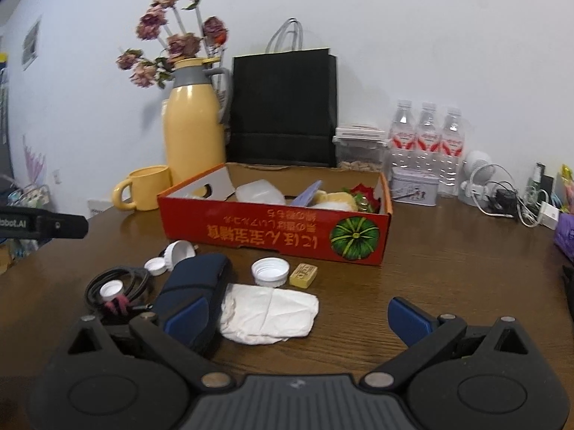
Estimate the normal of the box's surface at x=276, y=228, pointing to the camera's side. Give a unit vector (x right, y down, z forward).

x=-0.26, y=0.41, z=-0.87

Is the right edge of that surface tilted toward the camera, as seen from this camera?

Yes.

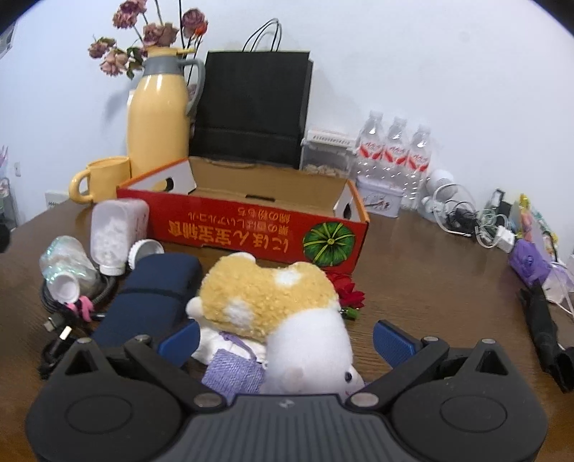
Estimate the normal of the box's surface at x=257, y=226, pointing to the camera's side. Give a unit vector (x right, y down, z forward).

x=-0.12, y=0.44, z=-0.89

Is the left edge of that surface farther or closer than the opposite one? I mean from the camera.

Farther.

